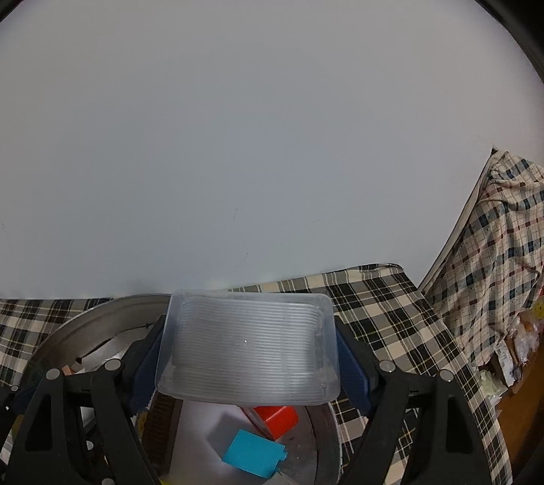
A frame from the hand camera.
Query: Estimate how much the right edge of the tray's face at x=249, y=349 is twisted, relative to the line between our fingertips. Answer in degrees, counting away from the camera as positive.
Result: 1
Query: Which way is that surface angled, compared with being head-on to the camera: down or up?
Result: up
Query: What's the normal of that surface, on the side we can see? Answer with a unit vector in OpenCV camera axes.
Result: (0.09, -0.71, -0.70)
